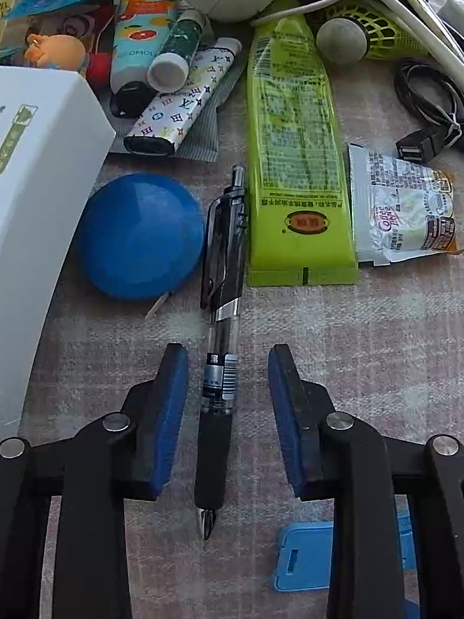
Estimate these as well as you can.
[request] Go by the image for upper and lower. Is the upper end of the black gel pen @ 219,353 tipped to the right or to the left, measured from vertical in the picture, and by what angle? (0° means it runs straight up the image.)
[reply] 4° right.
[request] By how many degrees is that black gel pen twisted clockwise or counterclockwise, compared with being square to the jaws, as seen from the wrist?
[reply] 4° CW.
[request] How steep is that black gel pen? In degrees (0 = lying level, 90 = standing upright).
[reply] 0°.
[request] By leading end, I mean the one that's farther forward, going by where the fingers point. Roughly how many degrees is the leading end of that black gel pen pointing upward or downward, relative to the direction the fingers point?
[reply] 59° up.
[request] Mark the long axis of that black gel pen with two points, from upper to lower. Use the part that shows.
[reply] 231,164 and 208,540
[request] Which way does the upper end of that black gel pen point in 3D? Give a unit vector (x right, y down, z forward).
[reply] (0.06, -0.99, 0.13)
